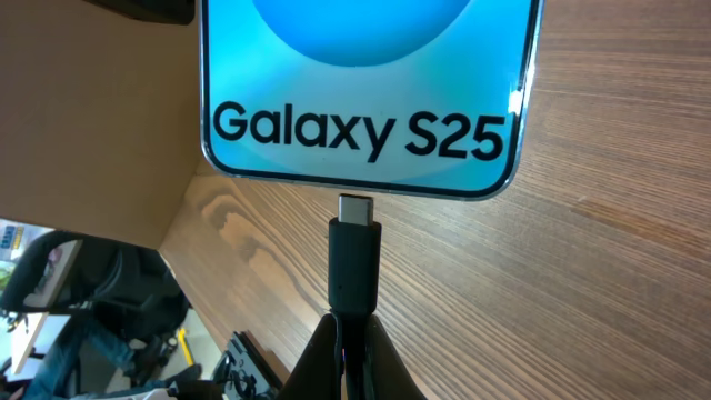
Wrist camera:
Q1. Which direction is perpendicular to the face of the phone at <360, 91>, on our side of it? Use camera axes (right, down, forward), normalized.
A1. (-0.14, 0.16, -0.98)

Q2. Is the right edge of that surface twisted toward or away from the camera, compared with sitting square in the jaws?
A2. toward the camera

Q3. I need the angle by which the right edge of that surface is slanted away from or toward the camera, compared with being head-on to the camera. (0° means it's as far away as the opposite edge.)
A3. toward the camera by 7°

